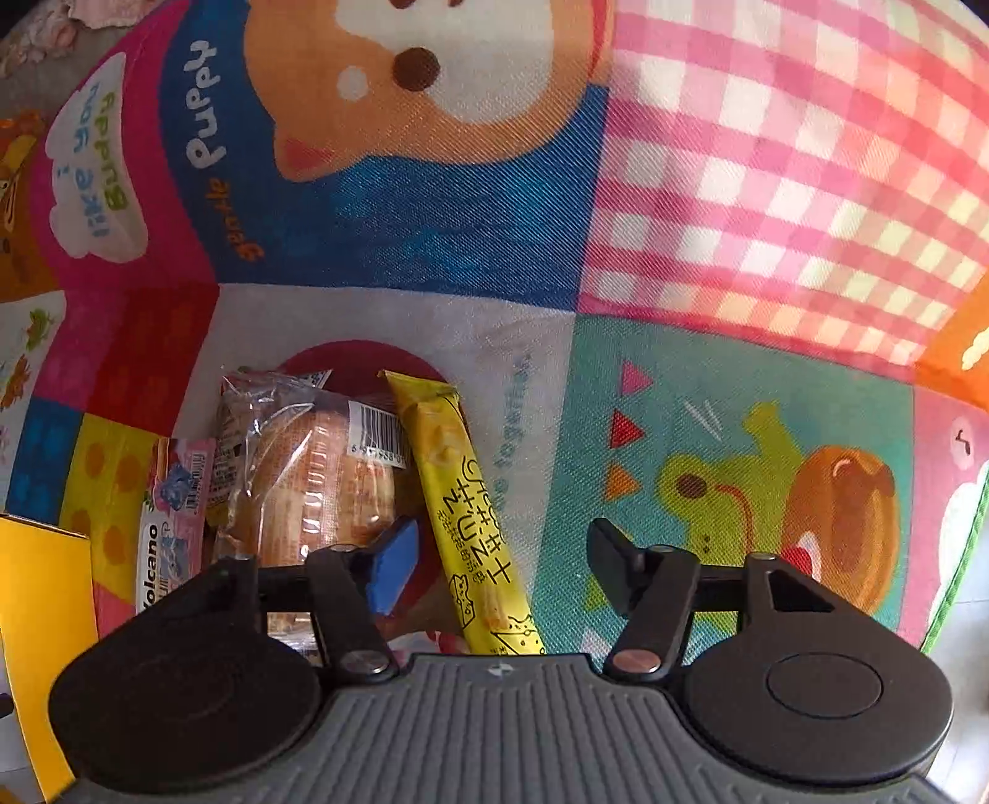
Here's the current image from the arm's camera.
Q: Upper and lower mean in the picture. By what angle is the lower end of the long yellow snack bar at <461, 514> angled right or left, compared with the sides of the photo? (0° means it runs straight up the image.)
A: 17° right
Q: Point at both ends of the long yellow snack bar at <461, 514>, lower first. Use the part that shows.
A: <509, 665> and <418, 361>
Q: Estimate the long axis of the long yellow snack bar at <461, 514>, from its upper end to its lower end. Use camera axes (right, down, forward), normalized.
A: (0.29, 0.91, -0.28)
